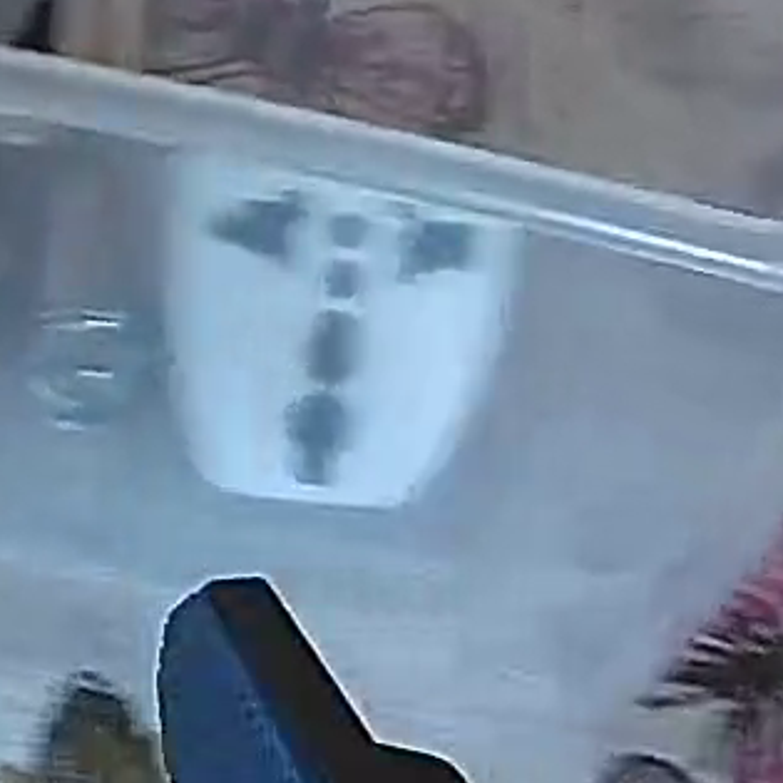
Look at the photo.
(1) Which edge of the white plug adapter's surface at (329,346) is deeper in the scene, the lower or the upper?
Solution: Lower
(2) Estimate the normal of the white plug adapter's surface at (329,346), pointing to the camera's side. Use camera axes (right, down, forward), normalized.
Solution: [-0.08, 0.81, -0.58]
